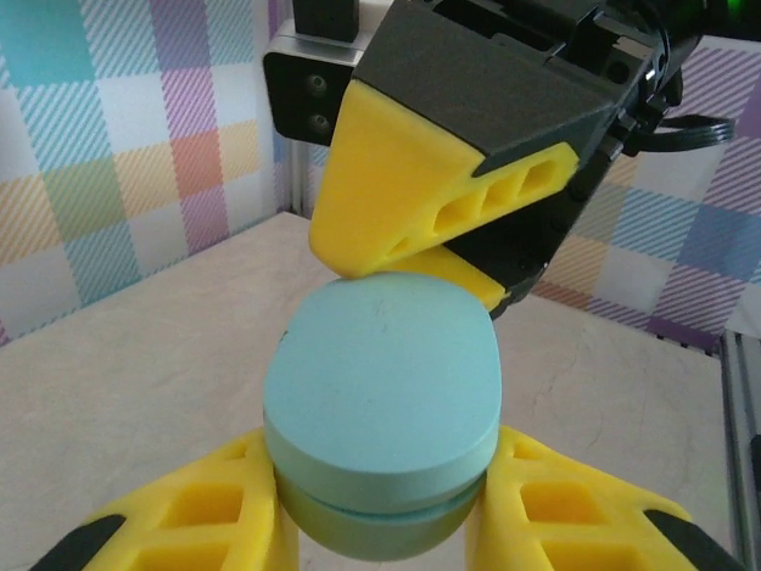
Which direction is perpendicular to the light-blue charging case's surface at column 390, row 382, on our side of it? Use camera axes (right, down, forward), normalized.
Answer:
(0.03, -0.81, -0.58)
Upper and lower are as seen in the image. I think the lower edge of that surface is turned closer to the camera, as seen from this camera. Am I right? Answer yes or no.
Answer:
yes
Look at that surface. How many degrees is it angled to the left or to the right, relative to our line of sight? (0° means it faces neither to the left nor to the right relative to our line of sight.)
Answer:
3 degrees right
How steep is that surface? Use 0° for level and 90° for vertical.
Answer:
4 degrees
